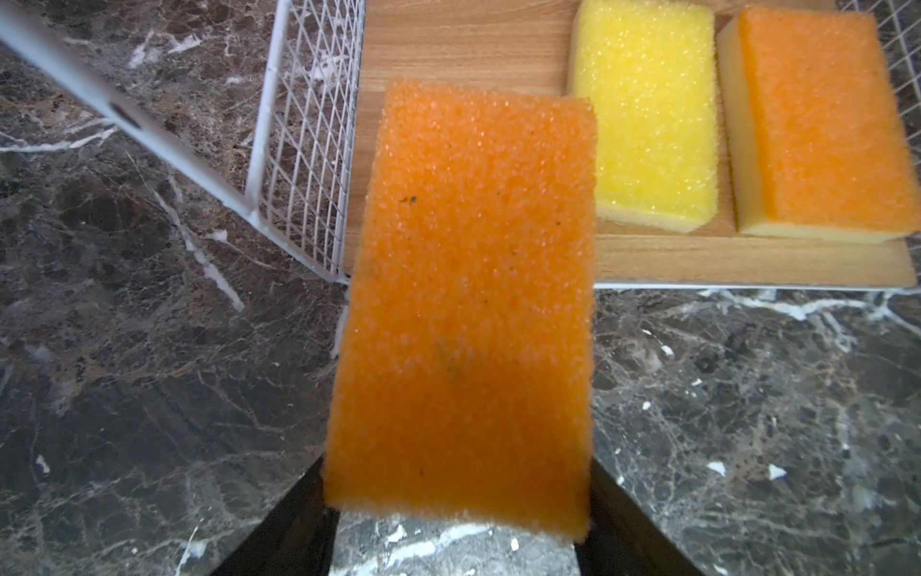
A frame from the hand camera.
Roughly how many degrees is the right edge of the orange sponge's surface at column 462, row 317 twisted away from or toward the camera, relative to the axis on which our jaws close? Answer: 0°.
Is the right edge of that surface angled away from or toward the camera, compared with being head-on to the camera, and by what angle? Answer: Away by 2°.
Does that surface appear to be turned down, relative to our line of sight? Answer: No.
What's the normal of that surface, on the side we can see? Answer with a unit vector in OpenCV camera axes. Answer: x=0.03, y=-0.25, z=-0.97
